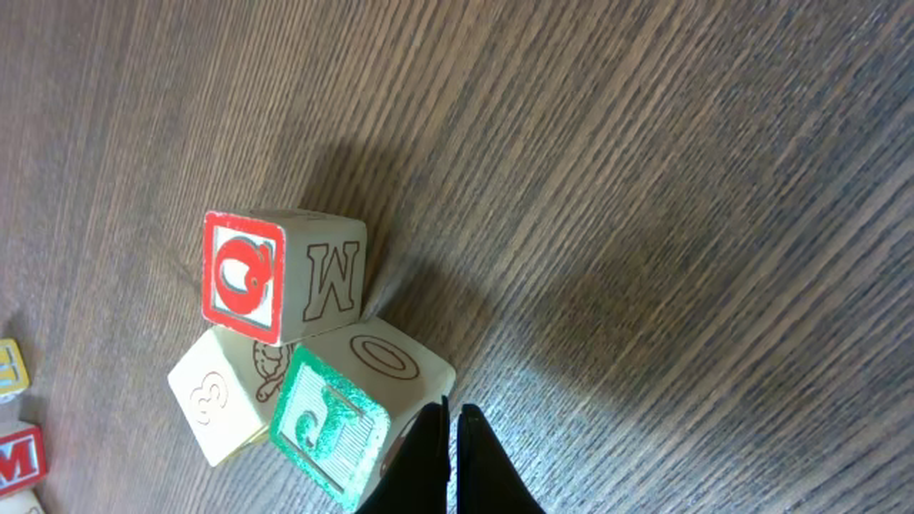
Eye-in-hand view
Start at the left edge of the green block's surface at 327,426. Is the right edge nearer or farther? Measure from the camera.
Nearer

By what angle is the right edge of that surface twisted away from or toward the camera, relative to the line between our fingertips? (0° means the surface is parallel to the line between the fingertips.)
Toward the camera by 27°

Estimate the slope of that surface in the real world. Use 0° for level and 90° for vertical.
3°

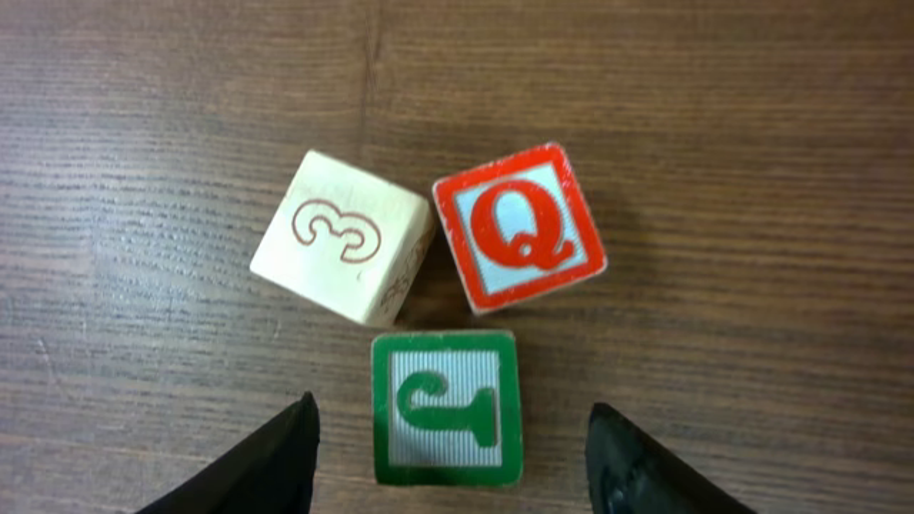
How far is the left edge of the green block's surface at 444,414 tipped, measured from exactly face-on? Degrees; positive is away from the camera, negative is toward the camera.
4

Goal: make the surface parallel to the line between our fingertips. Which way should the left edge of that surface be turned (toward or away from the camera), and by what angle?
Turn it toward the camera by 3°

